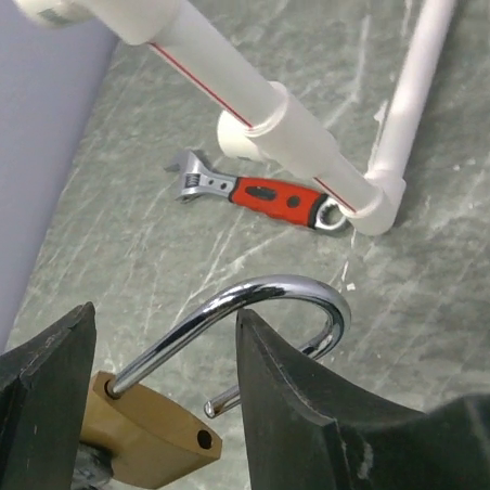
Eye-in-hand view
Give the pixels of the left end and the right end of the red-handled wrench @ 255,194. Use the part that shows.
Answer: 166,172 and 349,217
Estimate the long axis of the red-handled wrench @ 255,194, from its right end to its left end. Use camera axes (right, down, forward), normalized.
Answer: (-0.72, -0.26, 0.65)
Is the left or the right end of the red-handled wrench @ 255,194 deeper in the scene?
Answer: left
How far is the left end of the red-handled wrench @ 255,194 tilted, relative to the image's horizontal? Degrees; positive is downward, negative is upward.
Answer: -14
